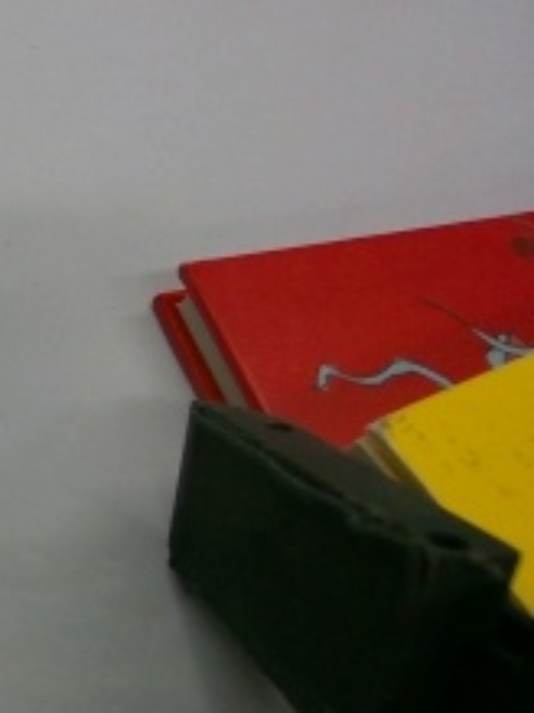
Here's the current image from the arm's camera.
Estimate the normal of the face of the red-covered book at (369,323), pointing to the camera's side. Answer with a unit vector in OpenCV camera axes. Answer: (0.44, -0.53, -0.72)
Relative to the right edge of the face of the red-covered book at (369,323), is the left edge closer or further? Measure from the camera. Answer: Closer.
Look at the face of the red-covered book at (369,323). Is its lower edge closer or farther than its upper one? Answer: Closer.
